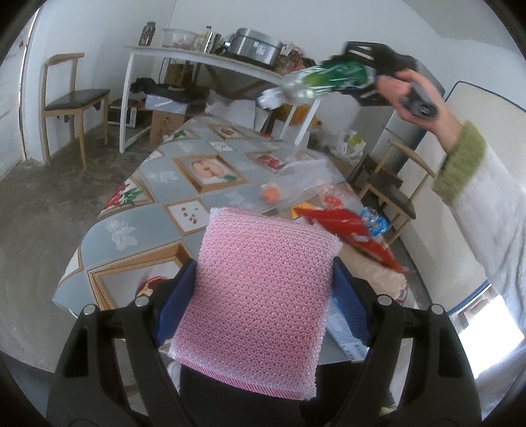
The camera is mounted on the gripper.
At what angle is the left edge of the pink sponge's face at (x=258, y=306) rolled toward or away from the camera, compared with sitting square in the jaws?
4° away from the camera
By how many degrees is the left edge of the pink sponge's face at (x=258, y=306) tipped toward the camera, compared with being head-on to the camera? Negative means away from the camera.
-4
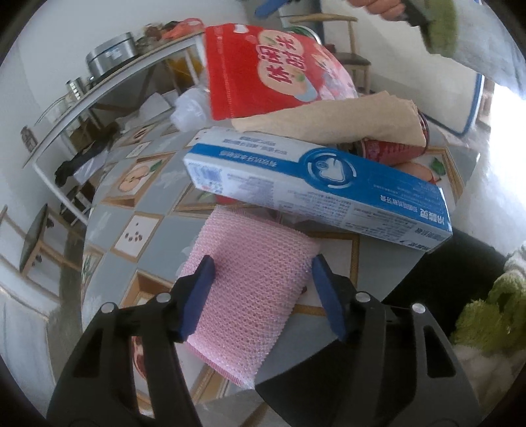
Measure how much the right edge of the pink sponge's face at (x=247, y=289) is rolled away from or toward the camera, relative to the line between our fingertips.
11° toward the camera
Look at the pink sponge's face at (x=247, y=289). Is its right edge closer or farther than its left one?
Closer
